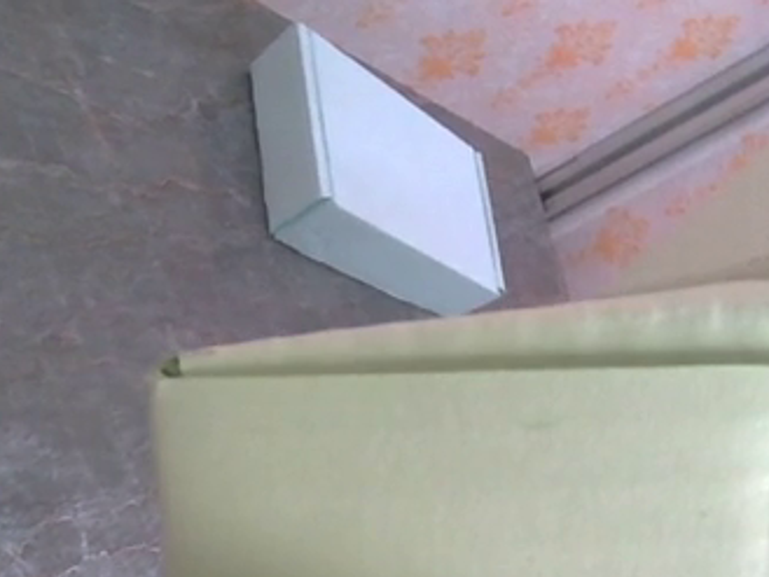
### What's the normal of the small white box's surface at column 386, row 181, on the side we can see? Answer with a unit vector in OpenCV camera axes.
x=0.73, y=-0.40, z=-0.55

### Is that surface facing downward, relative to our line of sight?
no

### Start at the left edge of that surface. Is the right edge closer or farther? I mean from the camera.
farther

